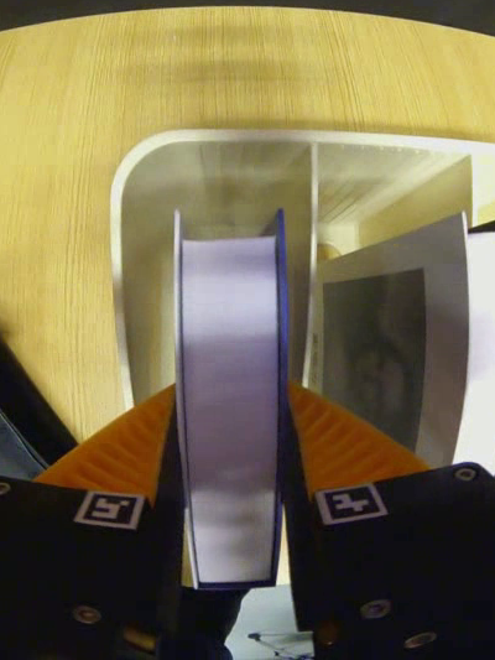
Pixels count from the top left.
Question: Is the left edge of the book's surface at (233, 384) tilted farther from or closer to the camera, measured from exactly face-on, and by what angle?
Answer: 2° closer to the camera

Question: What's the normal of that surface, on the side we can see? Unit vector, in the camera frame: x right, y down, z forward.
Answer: (0.06, -0.07, -1.00)

